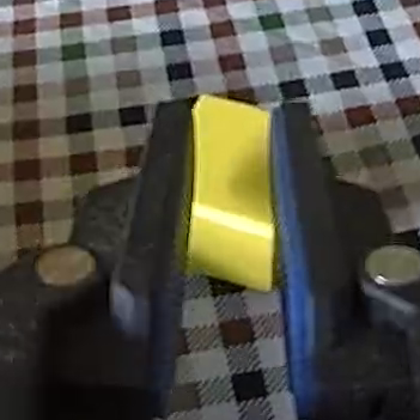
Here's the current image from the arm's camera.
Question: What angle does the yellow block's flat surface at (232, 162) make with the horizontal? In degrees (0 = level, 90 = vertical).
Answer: 3 deg

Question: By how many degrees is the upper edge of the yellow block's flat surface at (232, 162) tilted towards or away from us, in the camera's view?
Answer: away by 34 deg

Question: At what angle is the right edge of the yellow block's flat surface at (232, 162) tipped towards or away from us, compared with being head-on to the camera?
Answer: away by 1 deg

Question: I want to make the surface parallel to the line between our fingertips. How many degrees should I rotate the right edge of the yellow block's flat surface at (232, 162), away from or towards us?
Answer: 0 deg

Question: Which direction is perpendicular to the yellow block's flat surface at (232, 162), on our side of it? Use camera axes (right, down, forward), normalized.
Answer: (-0.01, -0.50, -0.87)

